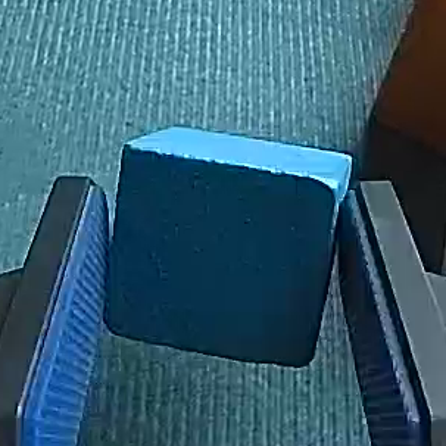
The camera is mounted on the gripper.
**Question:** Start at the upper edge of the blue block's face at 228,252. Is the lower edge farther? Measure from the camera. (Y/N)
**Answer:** Y

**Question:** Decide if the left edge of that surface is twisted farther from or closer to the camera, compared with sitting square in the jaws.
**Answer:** farther

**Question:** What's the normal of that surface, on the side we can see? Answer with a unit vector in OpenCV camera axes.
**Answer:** (-0.13, 0.35, -0.93)

